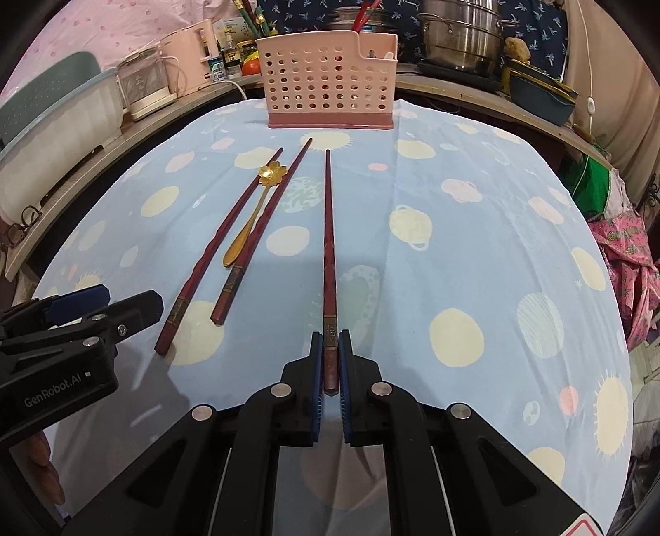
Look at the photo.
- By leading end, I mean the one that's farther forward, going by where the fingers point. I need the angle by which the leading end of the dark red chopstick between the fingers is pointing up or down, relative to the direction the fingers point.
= 36 degrees up
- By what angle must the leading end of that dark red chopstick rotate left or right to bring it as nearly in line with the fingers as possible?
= Turn it 1 degree right
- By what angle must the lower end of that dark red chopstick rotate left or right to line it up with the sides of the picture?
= Turn it 1 degree left
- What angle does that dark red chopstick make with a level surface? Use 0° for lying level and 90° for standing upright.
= 3 degrees
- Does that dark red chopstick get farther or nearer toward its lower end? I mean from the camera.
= Nearer
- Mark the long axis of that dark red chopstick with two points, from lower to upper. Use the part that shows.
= (331, 395) and (327, 150)
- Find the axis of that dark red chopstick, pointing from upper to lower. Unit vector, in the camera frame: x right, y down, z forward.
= [0.01, 0.75, -0.66]
